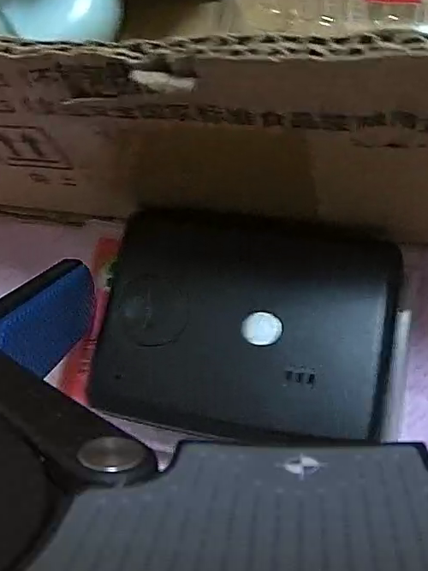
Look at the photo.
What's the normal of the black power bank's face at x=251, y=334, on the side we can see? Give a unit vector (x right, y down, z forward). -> [-0.19, -0.30, -0.93]
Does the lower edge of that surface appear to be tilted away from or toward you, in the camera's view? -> toward
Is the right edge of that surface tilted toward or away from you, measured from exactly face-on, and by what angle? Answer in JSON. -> {"direction": "toward", "degrees": 8}
